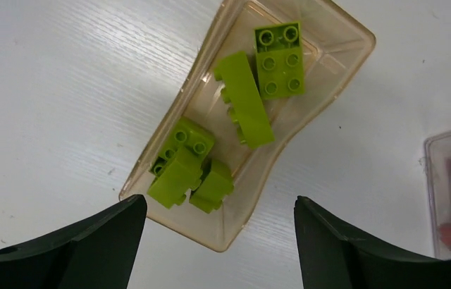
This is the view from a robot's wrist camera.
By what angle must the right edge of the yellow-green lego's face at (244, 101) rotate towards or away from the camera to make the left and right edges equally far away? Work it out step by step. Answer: Normal (right, down, forward): (0.03, 0.25, -0.97)
Result: turn it towards the camera by 6 degrees
